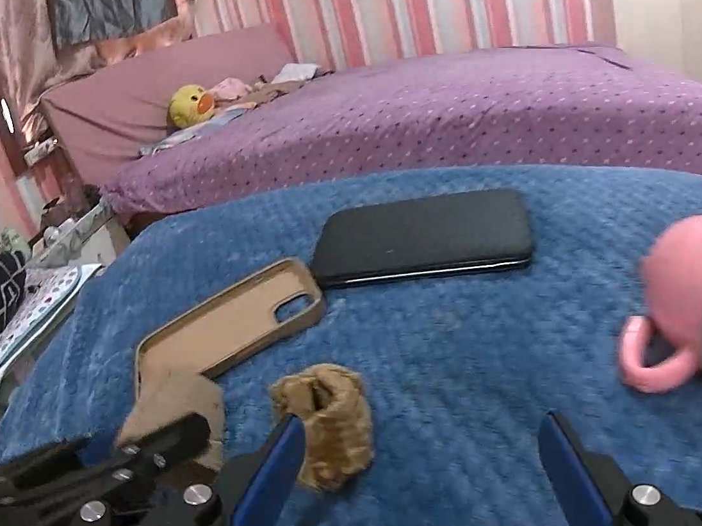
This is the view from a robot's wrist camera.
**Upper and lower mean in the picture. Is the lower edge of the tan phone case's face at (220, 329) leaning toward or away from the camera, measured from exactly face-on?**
toward

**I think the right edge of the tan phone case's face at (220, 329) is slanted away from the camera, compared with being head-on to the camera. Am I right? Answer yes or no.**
no

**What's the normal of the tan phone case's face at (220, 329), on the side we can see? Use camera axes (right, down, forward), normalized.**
(-0.26, -0.79, -0.55)

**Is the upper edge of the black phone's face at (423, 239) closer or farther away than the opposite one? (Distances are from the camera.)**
farther away

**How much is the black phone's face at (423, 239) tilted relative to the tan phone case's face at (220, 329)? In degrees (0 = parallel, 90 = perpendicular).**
7 deg

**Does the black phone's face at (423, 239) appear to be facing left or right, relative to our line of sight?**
left

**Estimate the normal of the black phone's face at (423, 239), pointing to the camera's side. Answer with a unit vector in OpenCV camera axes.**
(-0.31, -0.71, -0.63)

